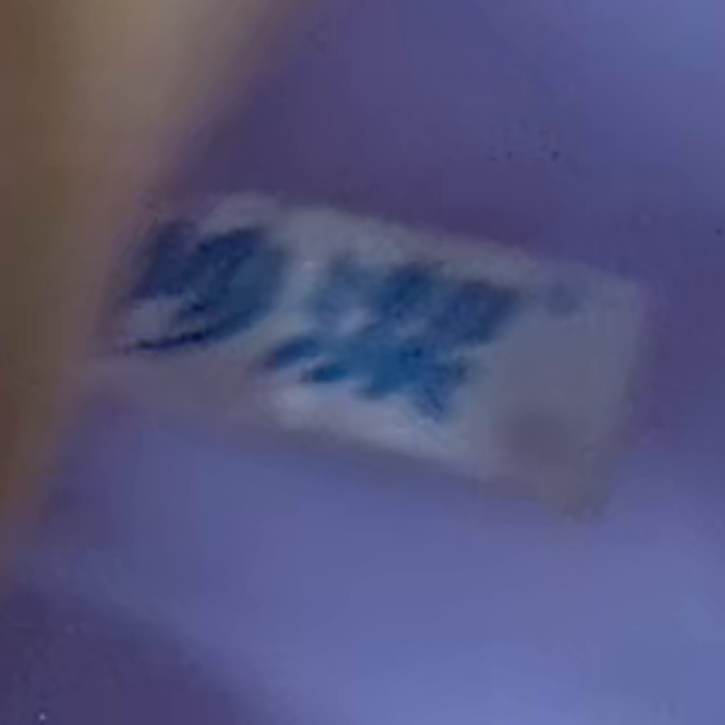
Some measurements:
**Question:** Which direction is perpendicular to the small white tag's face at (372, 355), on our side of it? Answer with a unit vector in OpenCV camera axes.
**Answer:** (0.37, 0.28, -0.89)

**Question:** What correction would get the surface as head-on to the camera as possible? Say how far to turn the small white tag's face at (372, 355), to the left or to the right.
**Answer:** turn it left by 23°

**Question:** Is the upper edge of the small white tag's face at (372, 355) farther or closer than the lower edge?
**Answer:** closer

